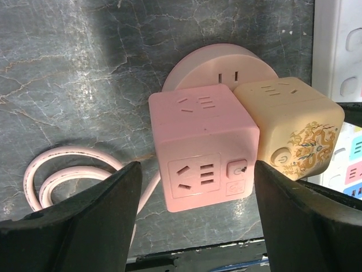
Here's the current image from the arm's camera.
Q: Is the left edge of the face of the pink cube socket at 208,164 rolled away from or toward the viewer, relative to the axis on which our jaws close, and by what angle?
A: toward the viewer by 15°
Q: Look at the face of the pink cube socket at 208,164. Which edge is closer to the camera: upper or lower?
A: the upper edge
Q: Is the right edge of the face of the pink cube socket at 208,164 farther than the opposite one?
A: yep
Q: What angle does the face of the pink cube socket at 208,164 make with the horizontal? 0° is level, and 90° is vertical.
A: 5°
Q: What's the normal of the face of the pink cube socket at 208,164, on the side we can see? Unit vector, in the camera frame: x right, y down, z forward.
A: [0.20, 0.48, -0.85]
